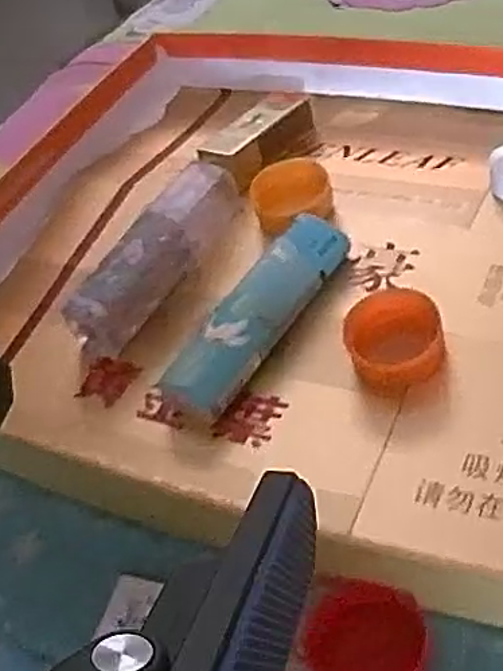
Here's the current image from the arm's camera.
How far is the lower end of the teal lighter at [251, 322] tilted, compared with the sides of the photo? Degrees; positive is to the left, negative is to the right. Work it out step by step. Ends: lower [171, 423]; upper [333, 222]
Result: 39
